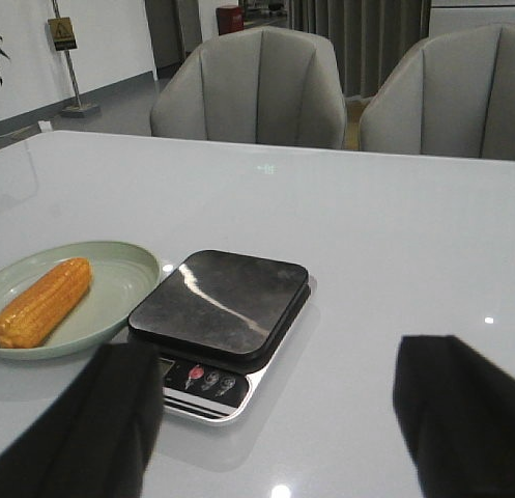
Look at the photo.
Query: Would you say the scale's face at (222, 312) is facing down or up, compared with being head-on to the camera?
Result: up
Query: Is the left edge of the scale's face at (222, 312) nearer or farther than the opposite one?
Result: farther
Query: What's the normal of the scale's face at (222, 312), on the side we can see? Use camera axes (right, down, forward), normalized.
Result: [-0.09, -0.86, -0.50]
